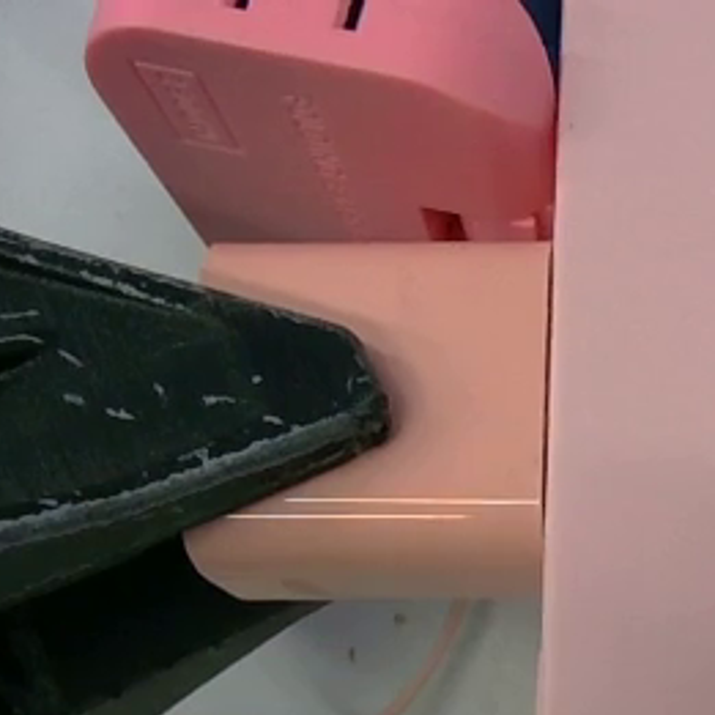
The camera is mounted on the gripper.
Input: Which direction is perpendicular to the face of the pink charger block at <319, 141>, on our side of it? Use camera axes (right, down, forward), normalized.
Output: (-0.25, 0.85, -0.47)
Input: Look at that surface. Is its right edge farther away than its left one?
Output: nope
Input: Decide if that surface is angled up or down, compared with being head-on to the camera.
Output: down
